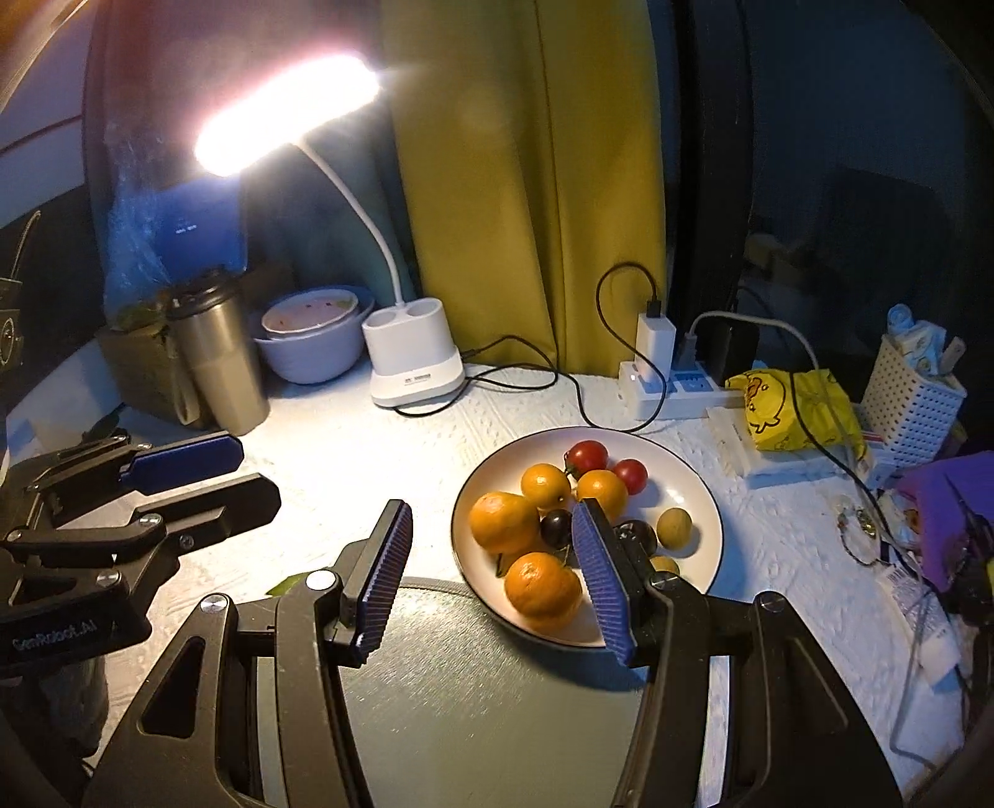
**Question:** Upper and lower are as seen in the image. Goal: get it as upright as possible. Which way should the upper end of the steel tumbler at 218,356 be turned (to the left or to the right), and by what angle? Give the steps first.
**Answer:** Ends: upper 194,277; lower 249,432
Axis, lower to upper (right, down, forward): [0.03, -0.79, -0.61]
Up: [-0.05, -0.82, -0.57]
Result: Turn it 1 deg to the left

